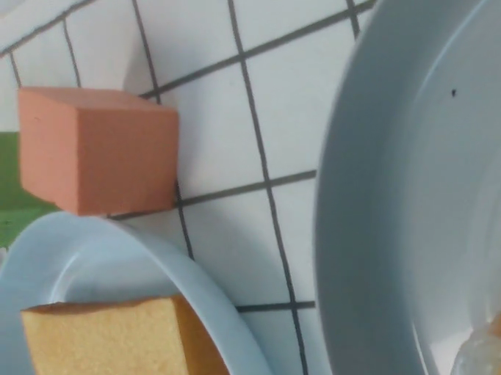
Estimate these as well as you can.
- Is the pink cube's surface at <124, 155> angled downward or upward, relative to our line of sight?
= down
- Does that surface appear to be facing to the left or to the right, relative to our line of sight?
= right
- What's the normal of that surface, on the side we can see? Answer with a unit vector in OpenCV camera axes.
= [0.58, 0.26, -0.77]
